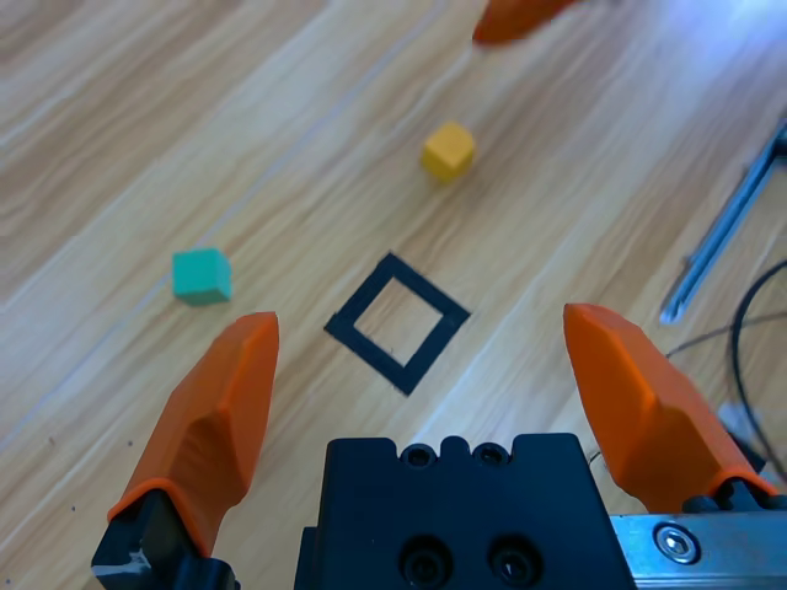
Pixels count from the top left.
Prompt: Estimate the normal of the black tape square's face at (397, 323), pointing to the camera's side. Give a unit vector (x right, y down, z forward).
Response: [0.02, -0.30, -0.95]

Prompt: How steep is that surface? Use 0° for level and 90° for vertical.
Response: 0 degrees

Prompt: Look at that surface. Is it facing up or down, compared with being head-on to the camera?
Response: up

